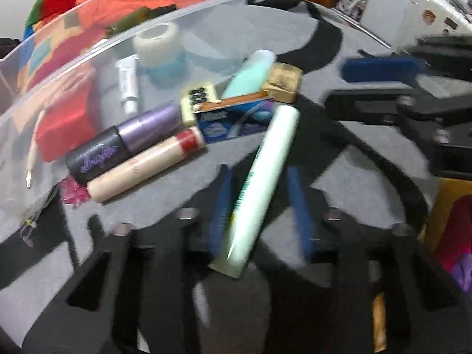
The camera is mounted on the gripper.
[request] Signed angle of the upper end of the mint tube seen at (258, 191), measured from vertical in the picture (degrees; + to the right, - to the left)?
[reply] 21
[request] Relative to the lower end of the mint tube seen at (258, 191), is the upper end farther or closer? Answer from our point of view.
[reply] farther
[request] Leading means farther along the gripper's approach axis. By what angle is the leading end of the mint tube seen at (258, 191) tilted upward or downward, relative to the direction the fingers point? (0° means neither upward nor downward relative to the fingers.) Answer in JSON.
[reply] {"direction": "up", "degrees": 33}
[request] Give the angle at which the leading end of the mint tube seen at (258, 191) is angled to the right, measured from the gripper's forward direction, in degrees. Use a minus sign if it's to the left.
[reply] 22
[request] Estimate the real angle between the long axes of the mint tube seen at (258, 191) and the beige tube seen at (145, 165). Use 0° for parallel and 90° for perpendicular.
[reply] 35 degrees
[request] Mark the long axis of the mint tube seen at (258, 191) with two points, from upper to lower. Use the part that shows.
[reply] (289, 105) and (225, 274)
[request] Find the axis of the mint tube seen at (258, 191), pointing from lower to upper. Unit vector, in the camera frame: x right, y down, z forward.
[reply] x=0.37, y=-0.85, z=0.38
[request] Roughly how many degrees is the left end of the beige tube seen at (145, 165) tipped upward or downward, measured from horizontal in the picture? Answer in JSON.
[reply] {"direction": "down", "degrees": 29}
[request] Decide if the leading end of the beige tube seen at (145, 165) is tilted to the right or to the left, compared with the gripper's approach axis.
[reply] right
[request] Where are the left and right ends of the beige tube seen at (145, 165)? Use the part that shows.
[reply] (90, 196) and (201, 134)
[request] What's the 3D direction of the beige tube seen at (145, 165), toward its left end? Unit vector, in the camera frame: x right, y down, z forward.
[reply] x=-0.84, y=0.53, z=-0.15
